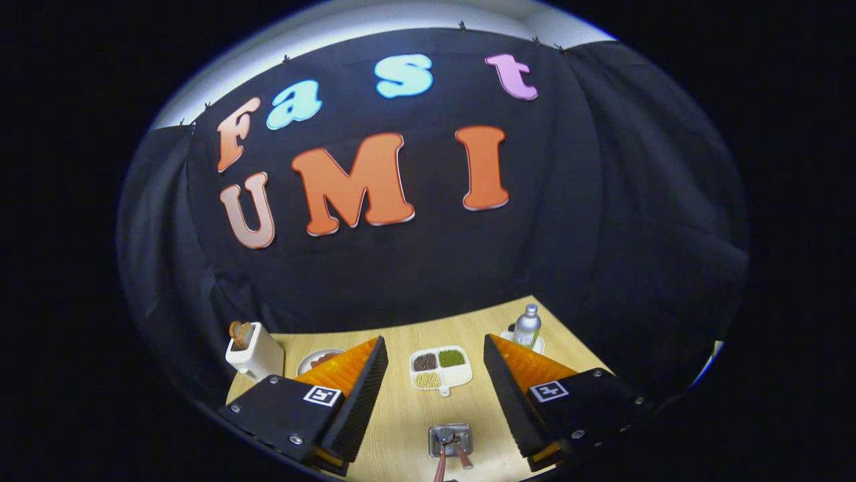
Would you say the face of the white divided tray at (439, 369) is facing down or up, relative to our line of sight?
Up.
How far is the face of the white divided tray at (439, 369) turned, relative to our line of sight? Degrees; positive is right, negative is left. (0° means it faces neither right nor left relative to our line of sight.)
-10
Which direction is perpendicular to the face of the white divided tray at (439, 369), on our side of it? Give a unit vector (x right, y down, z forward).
(-0.17, -0.94, -0.29)
